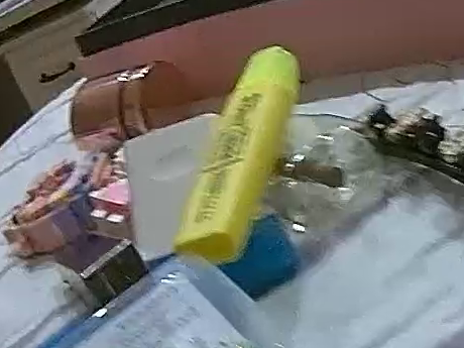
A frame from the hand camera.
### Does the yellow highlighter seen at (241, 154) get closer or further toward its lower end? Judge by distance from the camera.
Closer

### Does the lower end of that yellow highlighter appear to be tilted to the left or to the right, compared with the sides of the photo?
Left

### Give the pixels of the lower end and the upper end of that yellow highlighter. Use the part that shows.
(207, 262) and (281, 48)

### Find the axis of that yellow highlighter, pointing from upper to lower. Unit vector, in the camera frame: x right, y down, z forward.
[-0.22, 0.65, -0.72]

